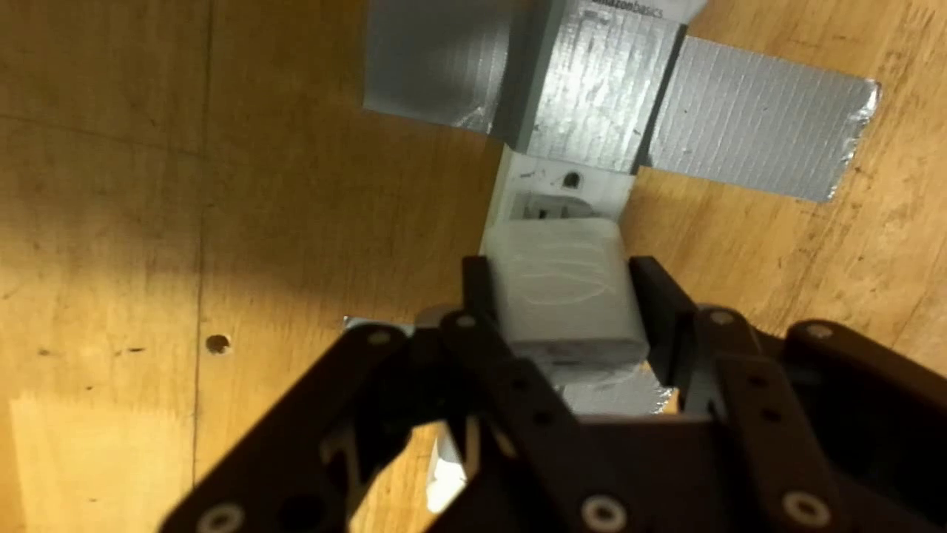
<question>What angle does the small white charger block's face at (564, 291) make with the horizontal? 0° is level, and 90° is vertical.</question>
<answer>62°</answer>
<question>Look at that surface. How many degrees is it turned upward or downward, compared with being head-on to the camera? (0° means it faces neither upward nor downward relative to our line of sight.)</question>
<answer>37° up</answer>
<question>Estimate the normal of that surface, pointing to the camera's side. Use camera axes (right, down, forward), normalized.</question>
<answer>(-0.03, -0.63, -0.78)</answer>
